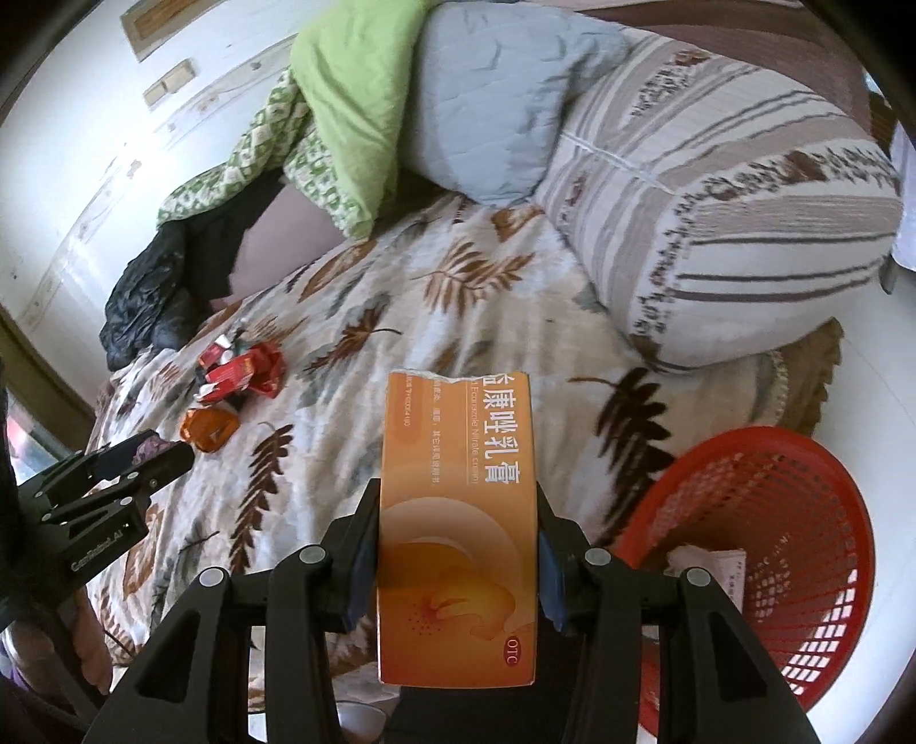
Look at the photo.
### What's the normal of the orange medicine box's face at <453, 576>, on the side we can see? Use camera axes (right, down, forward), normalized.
x=-0.05, y=-0.36, z=-0.93

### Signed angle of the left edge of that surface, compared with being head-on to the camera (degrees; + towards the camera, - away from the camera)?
-4

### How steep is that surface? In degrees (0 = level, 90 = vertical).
27 degrees.

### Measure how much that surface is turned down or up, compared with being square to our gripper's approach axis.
32 degrees up.

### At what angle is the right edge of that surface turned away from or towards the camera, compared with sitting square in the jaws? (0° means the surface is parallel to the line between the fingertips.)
4 degrees towards.

